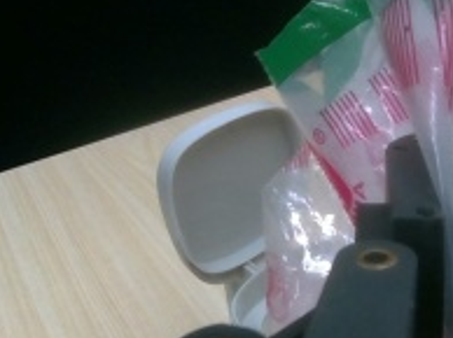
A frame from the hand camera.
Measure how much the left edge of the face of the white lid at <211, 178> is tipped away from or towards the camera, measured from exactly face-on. towards the camera by 39 deg
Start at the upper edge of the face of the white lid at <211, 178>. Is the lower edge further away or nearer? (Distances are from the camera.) further away
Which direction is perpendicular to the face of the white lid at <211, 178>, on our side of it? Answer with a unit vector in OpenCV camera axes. x=0.59, y=0.39, z=-0.71
